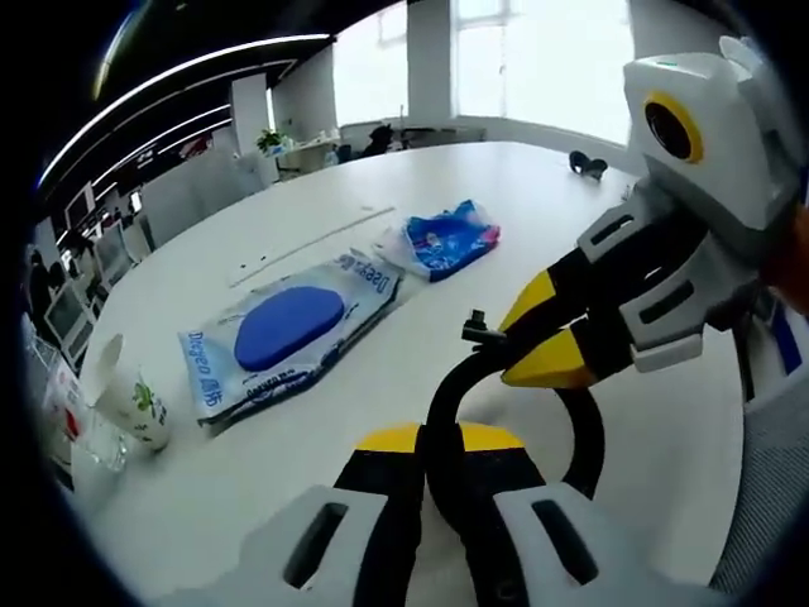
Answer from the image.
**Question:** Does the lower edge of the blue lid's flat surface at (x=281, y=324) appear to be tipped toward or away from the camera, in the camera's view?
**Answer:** Toward the camera.

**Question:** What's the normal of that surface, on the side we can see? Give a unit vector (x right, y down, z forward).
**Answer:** [-0.01, -0.74, -0.67]

